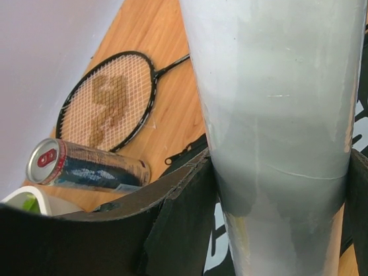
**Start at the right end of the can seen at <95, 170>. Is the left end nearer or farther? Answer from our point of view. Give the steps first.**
Ends: left <29, 159>; right <150, 179>
Axis, right to left (right, down, forward): [-0.67, -0.27, -0.69]
Result: Nearer

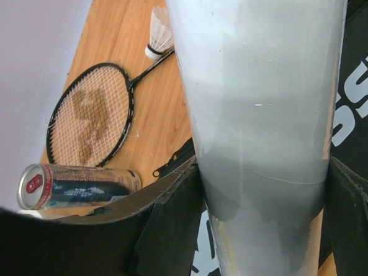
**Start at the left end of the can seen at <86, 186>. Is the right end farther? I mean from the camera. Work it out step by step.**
Ends: right <141, 183>; left <17, 190>
Axis, left to right (right, down, forward): [0.68, 0.11, 0.73]
Result: Yep

